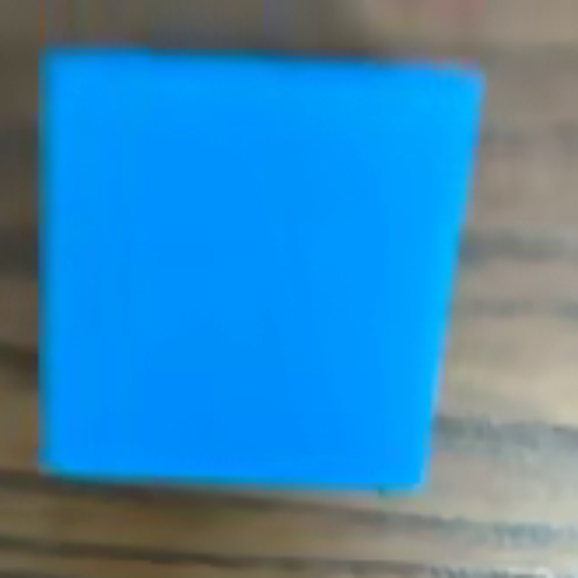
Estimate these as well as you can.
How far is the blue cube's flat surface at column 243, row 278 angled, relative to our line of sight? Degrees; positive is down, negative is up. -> 5
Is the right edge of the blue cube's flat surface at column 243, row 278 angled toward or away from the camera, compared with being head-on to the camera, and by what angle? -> 0 deg
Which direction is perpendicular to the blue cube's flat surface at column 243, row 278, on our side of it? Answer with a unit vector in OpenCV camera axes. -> [0.04, 0.09, -1.00]
